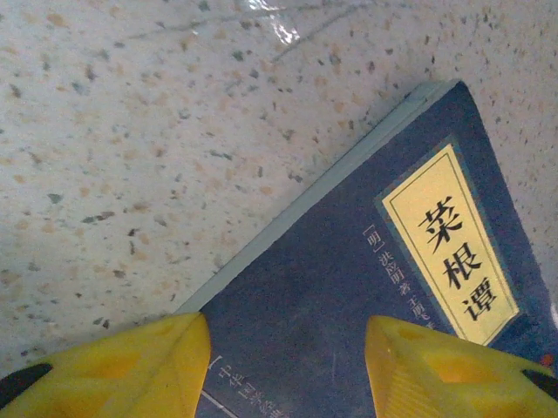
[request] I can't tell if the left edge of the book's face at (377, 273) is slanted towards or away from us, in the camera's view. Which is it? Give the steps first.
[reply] Normal (right, down, forward): [0.38, 0.23, -0.90]
Result: Towards
